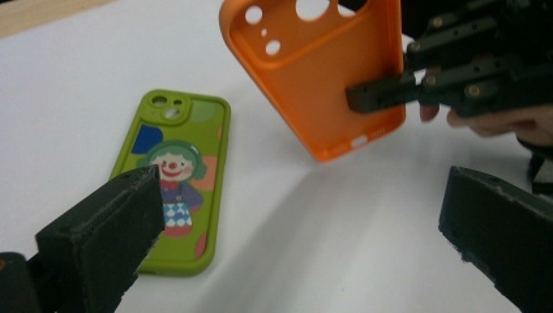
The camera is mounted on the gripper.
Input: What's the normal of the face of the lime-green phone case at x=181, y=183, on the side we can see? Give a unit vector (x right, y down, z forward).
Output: (0.20, -0.60, -0.78)
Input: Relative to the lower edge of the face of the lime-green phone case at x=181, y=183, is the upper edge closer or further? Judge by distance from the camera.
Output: Further.
